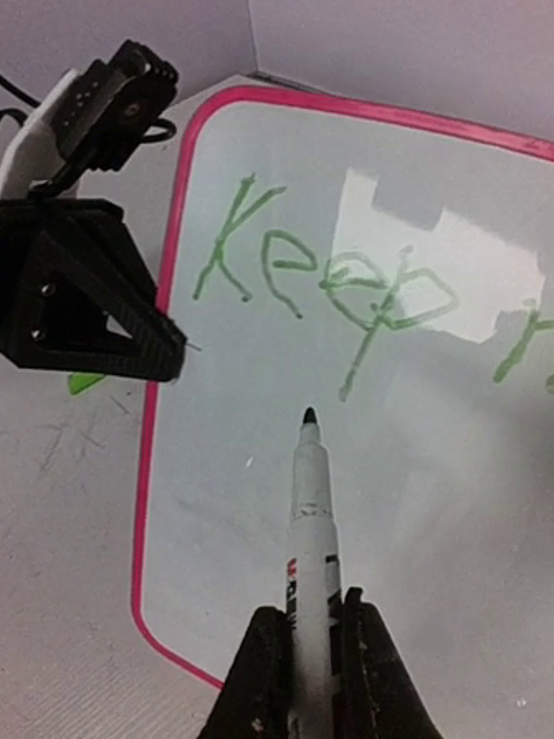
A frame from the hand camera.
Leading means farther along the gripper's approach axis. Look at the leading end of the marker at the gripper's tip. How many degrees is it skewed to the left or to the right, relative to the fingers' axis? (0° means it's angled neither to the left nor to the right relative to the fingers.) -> 1° to the left
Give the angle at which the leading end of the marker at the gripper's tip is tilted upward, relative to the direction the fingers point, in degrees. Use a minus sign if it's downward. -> 3
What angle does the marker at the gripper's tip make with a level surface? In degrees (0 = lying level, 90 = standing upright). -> 21°
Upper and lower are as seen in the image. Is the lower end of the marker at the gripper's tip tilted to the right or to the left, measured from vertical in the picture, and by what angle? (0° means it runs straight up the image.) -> 1° to the right
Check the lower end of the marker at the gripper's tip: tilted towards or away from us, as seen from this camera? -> towards us
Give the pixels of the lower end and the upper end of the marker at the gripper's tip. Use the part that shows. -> (317, 738) and (310, 409)
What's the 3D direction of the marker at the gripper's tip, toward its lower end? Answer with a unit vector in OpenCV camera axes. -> (-0.04, 0.53, -0.84)
